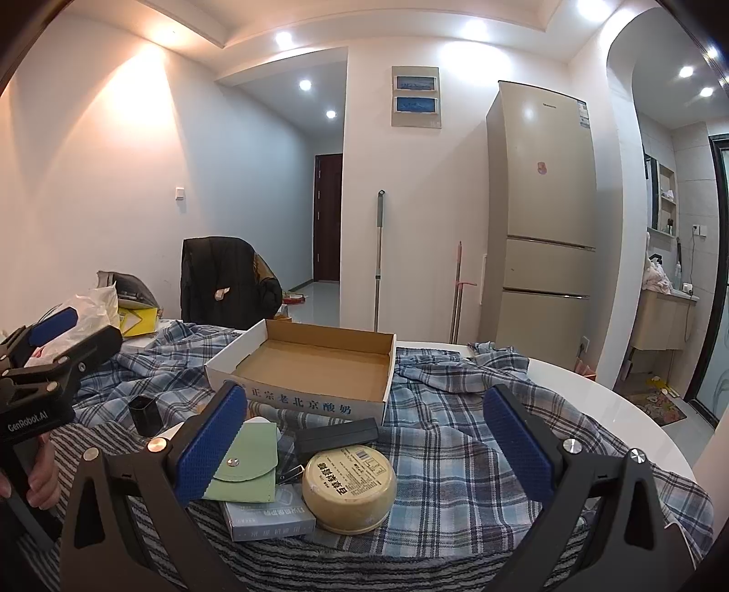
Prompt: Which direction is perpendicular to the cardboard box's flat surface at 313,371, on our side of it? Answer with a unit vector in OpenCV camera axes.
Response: [0.04, -0.95, -0.30]

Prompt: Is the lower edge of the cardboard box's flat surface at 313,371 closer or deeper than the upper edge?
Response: closer

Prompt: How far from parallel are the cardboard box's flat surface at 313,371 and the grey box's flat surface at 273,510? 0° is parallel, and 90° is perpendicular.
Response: 25 deg

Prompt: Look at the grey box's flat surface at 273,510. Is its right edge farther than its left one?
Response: yes

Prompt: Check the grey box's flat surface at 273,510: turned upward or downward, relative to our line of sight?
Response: up

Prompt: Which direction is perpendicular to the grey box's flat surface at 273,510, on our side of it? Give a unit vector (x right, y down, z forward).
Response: [0.29, -0.96, 0.06]

